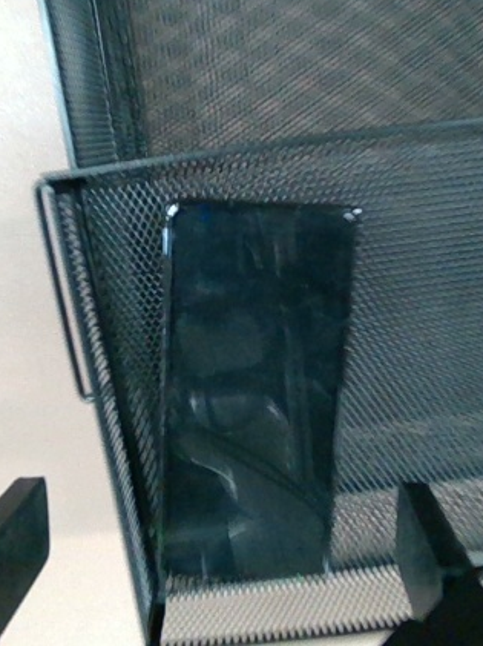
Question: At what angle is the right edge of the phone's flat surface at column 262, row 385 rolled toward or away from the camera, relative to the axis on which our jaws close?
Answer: toward by 1°

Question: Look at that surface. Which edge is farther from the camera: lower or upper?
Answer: lower

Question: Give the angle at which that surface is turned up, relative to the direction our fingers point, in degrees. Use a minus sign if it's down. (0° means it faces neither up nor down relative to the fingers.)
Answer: -9

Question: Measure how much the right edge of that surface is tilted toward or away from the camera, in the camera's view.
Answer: toward by 1°

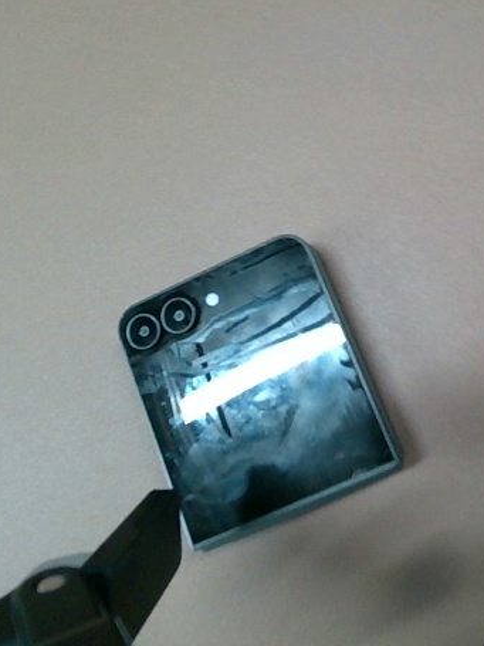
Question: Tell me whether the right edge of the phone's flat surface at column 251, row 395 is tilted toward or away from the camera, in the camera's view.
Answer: toward

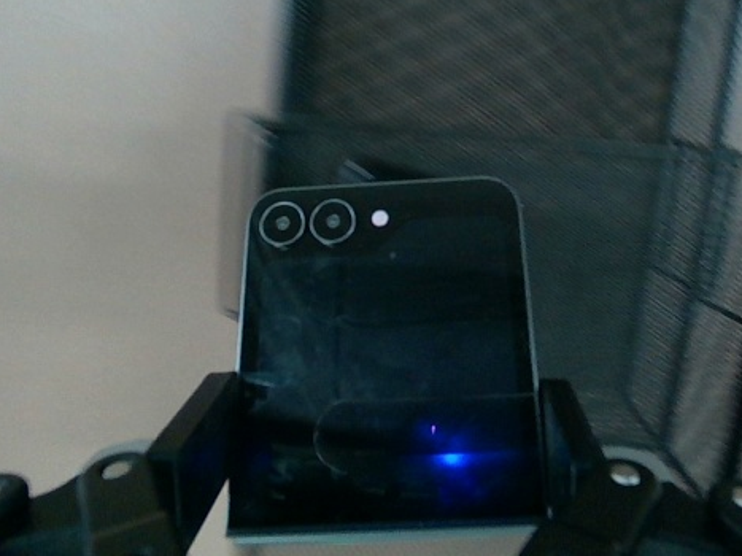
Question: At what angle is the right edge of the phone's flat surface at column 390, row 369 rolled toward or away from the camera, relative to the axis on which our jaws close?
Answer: toward by 4°

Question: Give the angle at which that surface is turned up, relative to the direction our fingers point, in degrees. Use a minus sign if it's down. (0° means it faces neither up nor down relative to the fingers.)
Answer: 27

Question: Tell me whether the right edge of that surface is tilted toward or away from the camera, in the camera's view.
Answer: toward

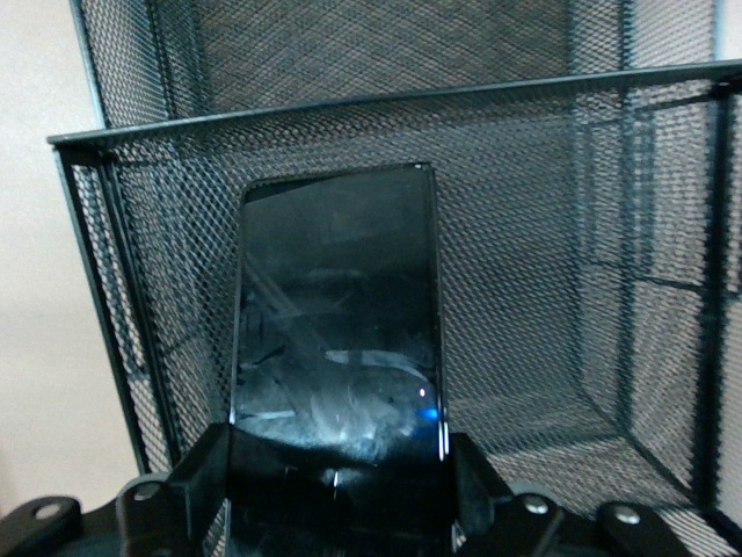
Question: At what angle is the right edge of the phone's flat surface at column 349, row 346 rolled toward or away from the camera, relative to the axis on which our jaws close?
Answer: toward by 7°

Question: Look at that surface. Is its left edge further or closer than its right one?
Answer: further

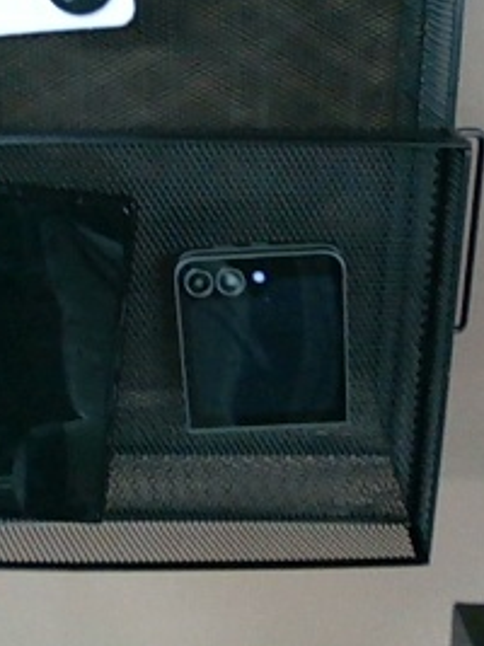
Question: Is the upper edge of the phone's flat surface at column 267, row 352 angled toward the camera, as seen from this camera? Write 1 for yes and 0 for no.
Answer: 1

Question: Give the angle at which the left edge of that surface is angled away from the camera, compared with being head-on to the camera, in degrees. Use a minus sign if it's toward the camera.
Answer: -4

